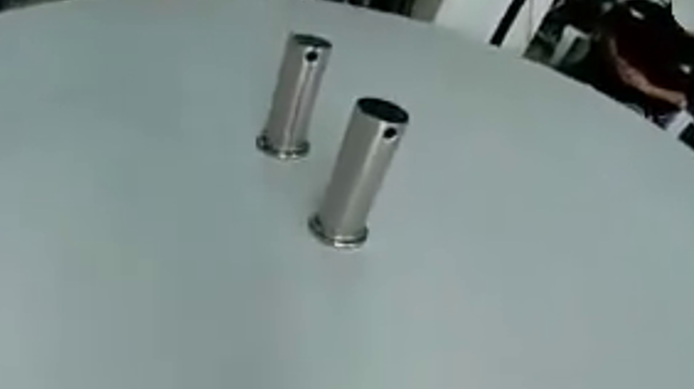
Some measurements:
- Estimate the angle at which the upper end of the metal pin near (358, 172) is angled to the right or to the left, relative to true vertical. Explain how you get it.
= Ends: upper (387, 101); lower (330, 245)
Axis, lower to upper (right, down, forward): x=0.28, y=-0.79, z=-0.55
Up: x=0.27, y=-0.77, z=-0.58
Result: 0 degrees
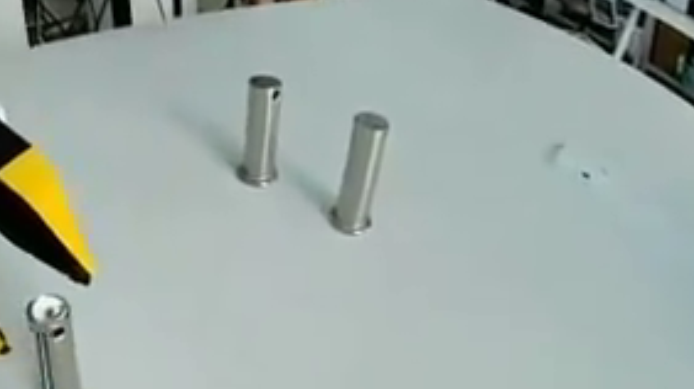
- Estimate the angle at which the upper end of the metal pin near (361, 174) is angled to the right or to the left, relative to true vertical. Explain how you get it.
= Ends: upper (373, 114); lower (346, 233)
Axis, lower to upper (right, down, forward): x=0.21, y=-0.83, z=-0.51
Up: x=0.20, y=-0.82, z=-0.53
Result: 0 degrees
